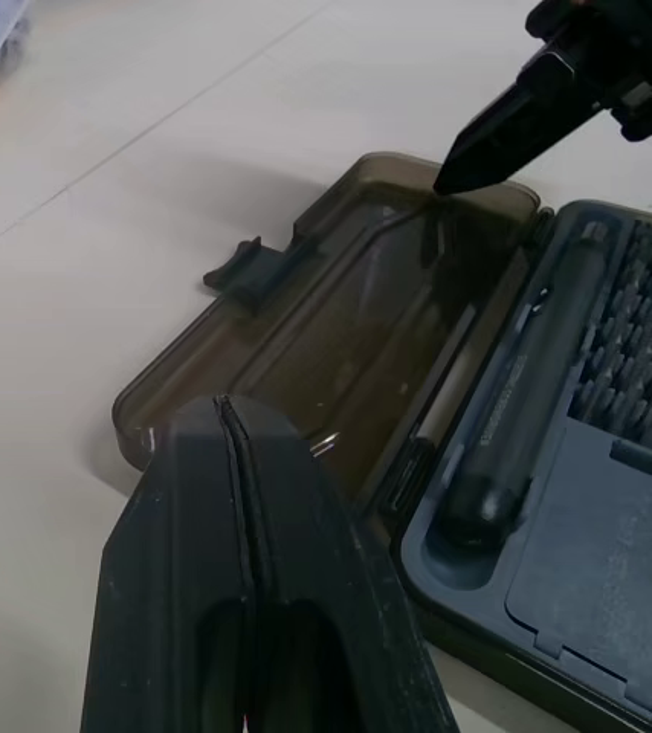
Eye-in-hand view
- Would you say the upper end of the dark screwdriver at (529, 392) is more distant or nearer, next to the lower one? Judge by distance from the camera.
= More distant.
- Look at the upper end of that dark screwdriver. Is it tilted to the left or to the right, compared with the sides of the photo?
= Right.
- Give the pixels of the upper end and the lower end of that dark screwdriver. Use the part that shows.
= (601, 223) and (462, 547)
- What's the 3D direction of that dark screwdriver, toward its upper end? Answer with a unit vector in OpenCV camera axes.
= [0.44, -0.63, 0.64]
